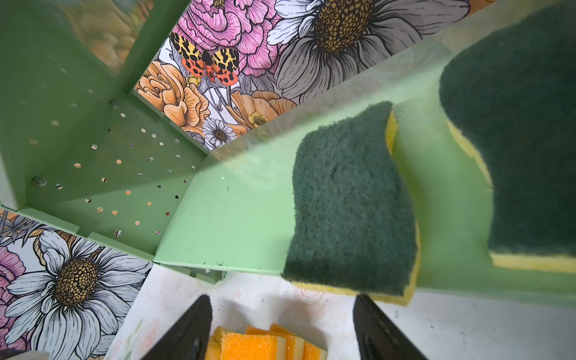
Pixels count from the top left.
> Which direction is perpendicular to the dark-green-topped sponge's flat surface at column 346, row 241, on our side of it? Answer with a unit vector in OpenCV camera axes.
x=-0.57, y=-0.52, z=-0.64
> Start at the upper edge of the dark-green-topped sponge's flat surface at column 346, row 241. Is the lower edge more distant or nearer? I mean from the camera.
nearer
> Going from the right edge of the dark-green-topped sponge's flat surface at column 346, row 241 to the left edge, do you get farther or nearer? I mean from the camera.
farther
